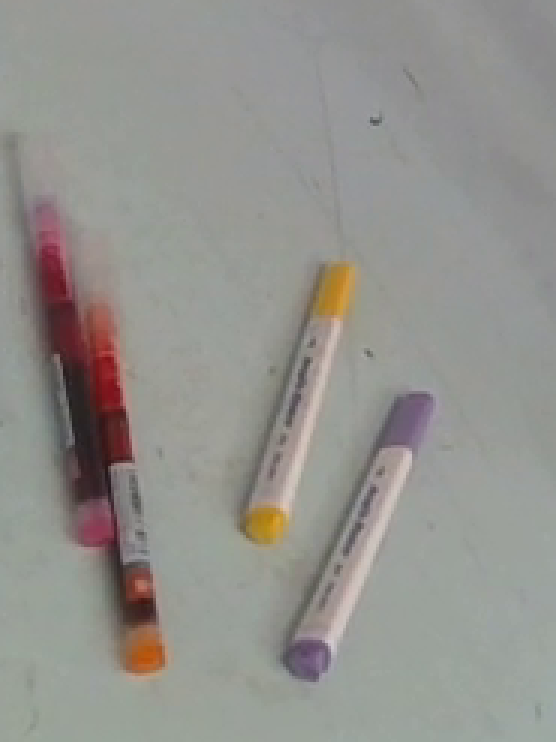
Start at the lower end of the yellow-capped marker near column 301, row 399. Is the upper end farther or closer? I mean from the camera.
Farther
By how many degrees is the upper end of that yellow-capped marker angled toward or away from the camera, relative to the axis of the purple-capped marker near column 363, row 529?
3 degrees toward
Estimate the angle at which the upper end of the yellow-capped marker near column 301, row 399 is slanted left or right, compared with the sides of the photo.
17 degrees right
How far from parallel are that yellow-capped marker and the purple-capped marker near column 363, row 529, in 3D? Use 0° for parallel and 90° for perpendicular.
9 degrees
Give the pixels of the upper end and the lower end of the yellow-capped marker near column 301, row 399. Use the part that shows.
column 342, row 262 and column 258, row 542
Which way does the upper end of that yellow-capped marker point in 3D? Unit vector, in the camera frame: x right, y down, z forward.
x=0.23, y=-0.71, z=0.67
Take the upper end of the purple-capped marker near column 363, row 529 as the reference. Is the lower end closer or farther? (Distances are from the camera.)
Closer
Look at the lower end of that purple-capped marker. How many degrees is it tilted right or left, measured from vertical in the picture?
22 degrees left
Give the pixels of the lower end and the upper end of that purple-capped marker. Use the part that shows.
column 301, row 678 and column 420, row 390
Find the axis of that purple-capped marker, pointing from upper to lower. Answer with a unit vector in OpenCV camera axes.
x=-0.35, y=0.61, z=-0.71
